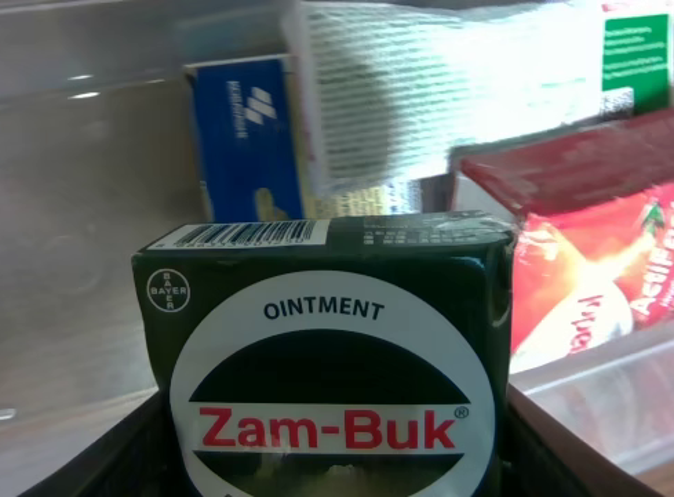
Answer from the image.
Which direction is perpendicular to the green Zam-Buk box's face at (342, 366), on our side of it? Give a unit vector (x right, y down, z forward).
(-0.06, 0.20, -0.98)
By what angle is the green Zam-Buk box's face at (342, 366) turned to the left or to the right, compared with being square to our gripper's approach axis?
5° to the left
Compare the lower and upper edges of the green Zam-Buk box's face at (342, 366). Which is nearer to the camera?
the upper edge
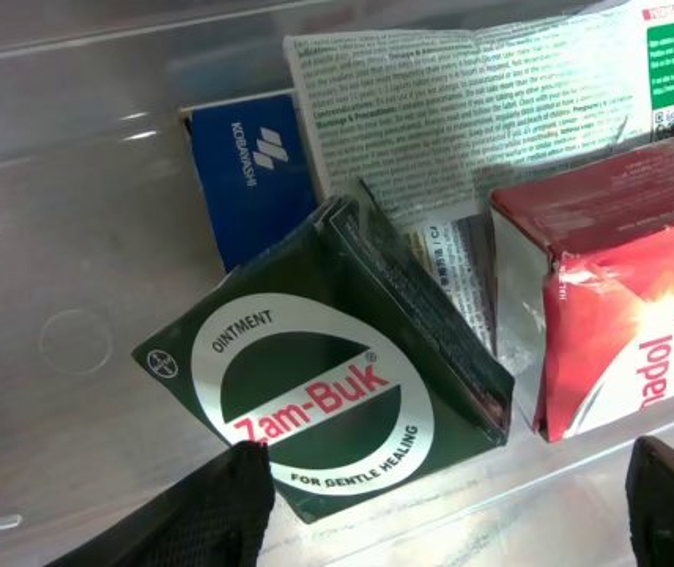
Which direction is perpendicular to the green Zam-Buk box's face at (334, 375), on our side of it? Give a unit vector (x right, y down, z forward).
(-0.21, 0.43, -0.88)
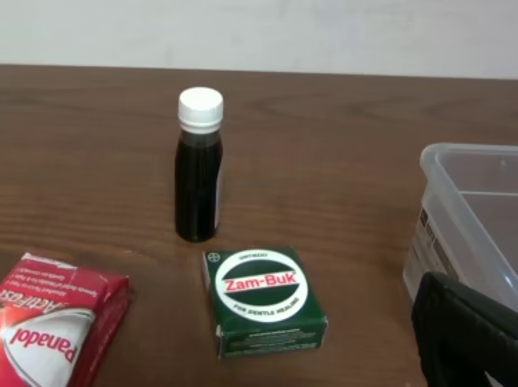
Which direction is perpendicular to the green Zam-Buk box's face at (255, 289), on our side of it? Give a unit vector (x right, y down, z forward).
(0.05, -0.77, -0.64)
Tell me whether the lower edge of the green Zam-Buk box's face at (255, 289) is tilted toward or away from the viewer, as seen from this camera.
toward the viewer
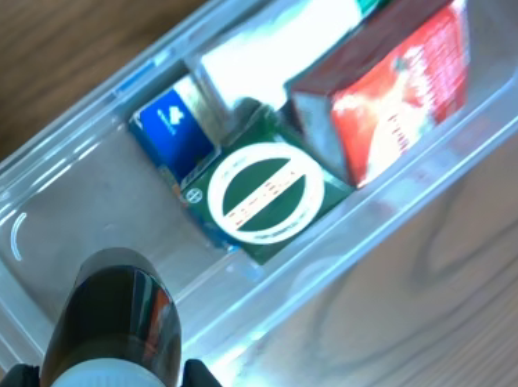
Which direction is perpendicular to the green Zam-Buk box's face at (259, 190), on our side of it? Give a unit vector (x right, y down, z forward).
(0.12, 0.32, -0.94)
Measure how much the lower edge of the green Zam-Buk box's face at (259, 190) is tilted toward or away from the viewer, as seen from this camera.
18° away from the viewer
